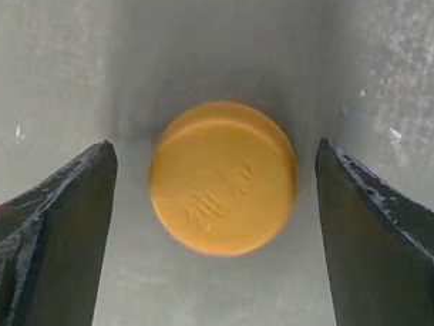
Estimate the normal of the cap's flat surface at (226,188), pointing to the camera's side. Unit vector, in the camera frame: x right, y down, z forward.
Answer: [-0.05, 0.36, -0.93]
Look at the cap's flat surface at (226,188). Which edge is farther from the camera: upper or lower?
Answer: Lower
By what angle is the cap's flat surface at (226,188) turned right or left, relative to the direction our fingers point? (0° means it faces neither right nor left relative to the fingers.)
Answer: 3° left
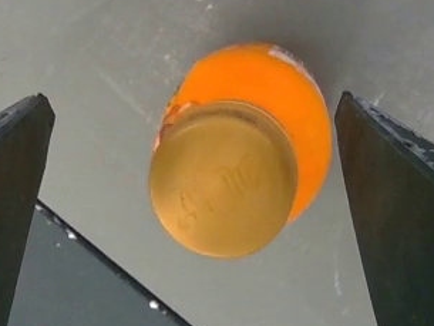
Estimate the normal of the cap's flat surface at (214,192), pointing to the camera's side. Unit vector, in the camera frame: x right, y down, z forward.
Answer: [-0.17, 0.21, -0.96]
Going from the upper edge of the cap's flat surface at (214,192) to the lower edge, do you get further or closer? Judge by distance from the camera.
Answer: Further
